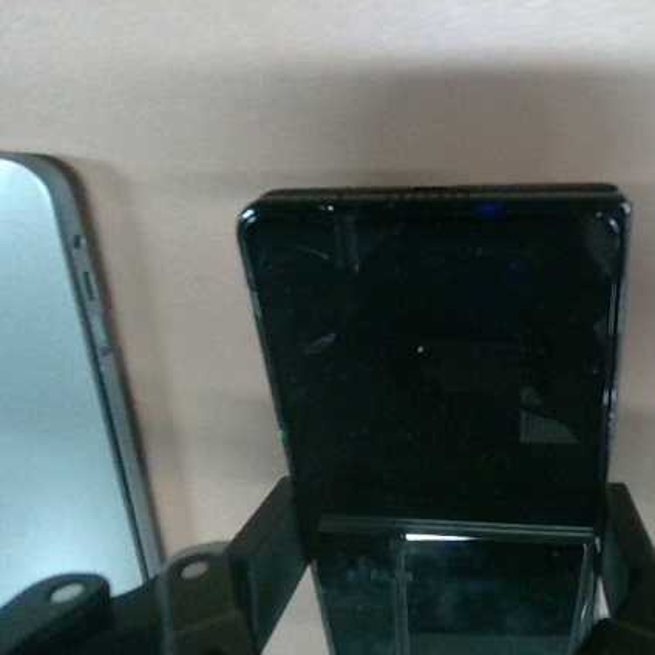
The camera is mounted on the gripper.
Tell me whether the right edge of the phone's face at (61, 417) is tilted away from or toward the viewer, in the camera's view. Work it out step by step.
Normal (right, down, forward): x=-0.31, y=0.42, z=-0.85
Result: toward the viewer
